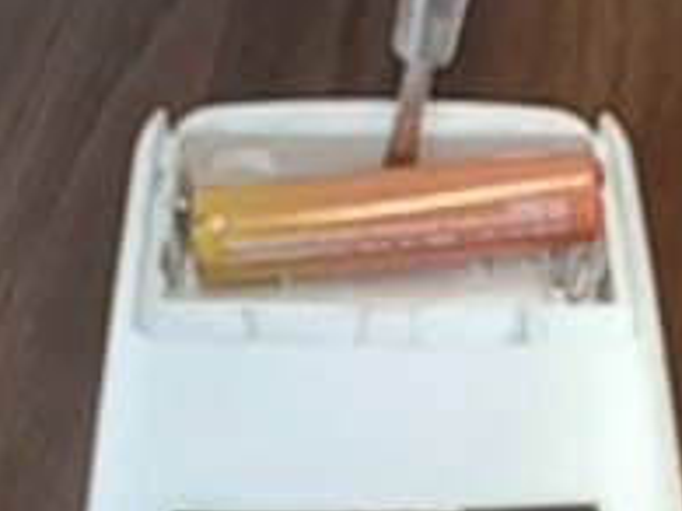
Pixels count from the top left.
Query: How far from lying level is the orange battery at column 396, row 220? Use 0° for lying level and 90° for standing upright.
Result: 26 degrees
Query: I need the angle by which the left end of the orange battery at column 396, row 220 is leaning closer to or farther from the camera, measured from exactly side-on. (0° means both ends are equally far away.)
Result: 5 degrees closer to the camera
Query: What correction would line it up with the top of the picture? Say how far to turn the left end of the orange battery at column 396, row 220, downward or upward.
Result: turn it 6 degrees upward
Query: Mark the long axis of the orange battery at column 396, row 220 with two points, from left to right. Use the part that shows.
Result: column 189, row 241 and column 603, row 198
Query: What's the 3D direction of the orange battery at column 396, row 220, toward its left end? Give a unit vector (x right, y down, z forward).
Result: x=-0.99, y=0.10, z=-0.04
